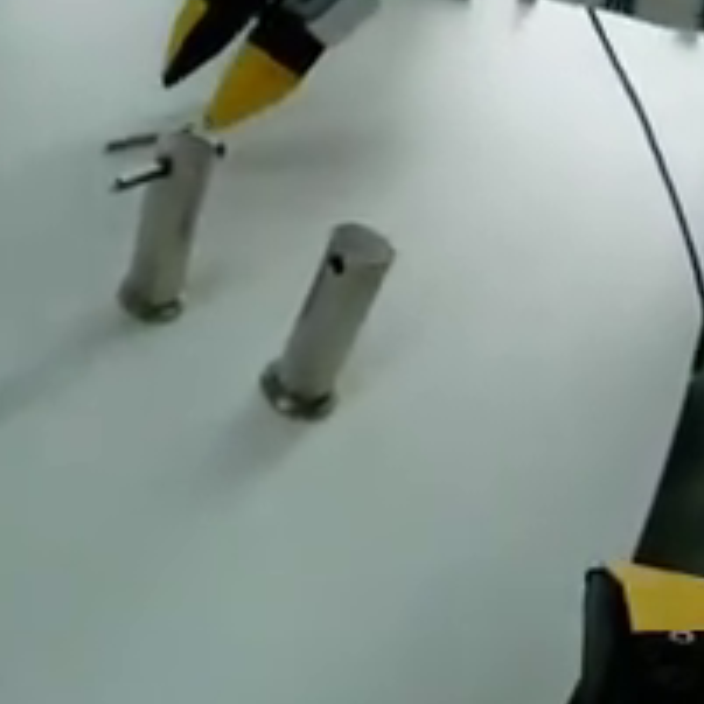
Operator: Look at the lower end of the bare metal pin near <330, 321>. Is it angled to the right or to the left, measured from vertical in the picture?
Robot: Left
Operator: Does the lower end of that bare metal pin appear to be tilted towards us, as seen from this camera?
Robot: No
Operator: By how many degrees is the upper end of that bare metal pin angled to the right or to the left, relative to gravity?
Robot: 0°
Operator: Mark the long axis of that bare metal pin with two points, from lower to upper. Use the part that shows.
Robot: <288, 414> and <370, 228>
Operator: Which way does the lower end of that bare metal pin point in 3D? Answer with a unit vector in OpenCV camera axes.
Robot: [-0.34, 0.69, 0.63]
